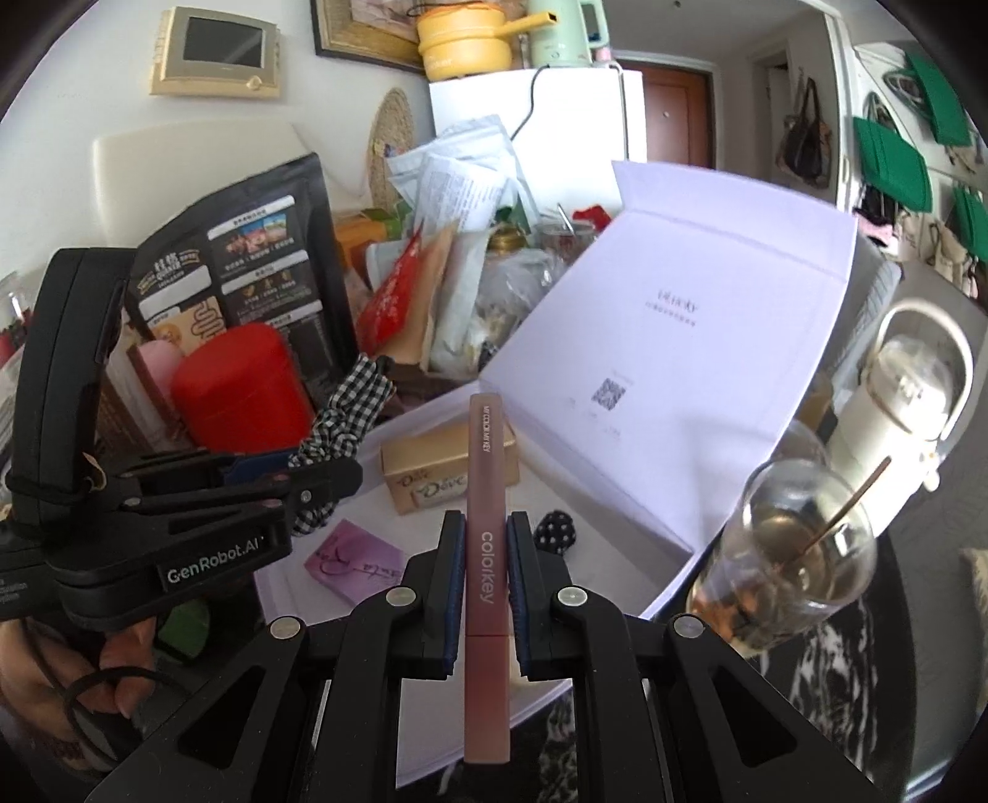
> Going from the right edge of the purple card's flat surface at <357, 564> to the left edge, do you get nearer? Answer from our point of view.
no
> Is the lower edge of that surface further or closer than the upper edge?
closer
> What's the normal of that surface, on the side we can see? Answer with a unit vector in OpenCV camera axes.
[-0.11, -0.76, -0.64]
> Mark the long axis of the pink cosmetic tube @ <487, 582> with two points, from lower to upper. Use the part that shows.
<490, 766> and <485, 393>
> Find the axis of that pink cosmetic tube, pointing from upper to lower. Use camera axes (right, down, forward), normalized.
[0.03, 0.69, -0.72]
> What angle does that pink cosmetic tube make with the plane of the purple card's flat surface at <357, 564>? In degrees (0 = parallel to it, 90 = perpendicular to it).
4°
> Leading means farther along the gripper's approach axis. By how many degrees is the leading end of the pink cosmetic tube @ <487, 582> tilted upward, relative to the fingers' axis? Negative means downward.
32
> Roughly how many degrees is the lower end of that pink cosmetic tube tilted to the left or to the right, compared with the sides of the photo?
to the right by 1°
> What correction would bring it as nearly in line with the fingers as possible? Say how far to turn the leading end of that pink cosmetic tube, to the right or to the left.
turn it to the right by 1°
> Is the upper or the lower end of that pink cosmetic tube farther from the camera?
the upper end
